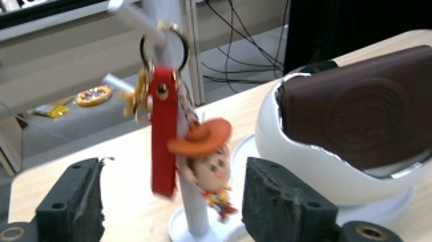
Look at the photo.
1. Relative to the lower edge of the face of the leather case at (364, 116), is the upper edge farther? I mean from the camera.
no
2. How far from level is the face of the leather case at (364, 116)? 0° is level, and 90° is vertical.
73°
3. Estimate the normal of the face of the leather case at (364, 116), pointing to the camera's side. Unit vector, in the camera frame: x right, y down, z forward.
x=0.01, y=0.22, z=-0.97
